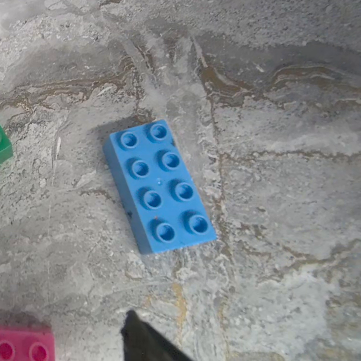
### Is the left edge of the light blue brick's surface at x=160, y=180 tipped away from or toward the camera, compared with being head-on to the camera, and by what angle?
19° toward

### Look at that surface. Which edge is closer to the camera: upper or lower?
lower

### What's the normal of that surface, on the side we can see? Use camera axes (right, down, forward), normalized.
x=0.35, y=-0.27, z=-0.89

